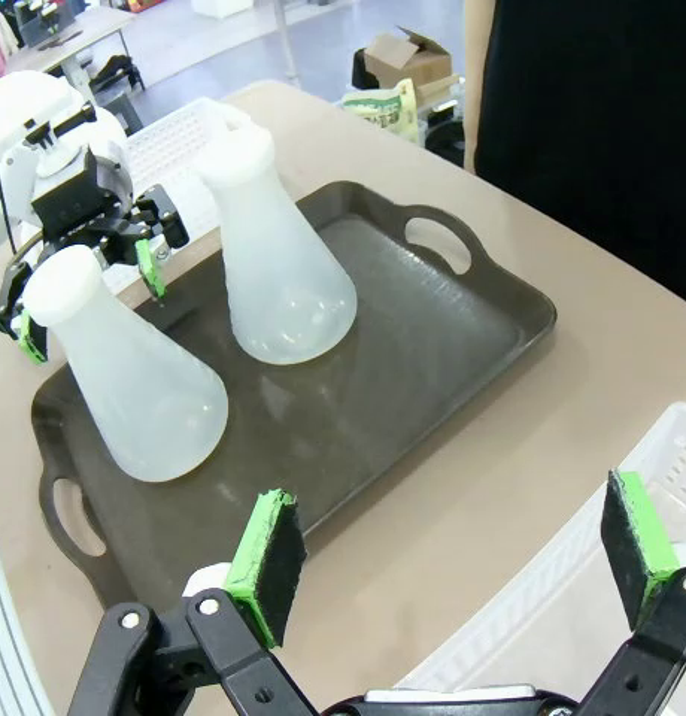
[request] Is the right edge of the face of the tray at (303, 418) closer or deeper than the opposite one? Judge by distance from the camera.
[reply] closer
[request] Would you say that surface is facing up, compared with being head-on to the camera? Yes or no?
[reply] yes
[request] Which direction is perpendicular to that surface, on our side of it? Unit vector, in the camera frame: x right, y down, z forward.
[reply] (-0.21, -0.60, -0.77)
